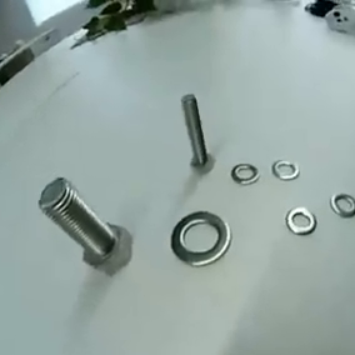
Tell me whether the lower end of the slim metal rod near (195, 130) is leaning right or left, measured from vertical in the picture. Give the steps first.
Ends: lower (202, 166); upper (187, 95)
Result: Right
